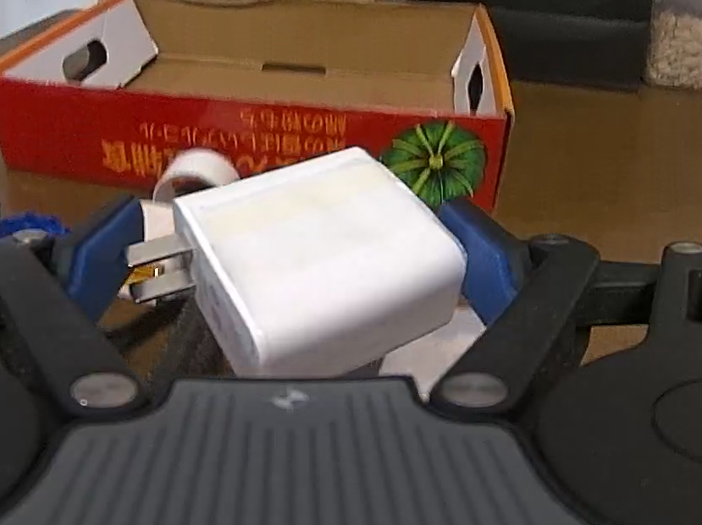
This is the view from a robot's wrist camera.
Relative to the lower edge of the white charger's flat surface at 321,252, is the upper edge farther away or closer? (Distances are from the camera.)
Farther away
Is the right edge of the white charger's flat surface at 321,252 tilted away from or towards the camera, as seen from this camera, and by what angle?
Away from the camera by 1°
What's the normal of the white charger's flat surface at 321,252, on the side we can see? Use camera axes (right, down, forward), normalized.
(0.04, -0.64, -0.77)
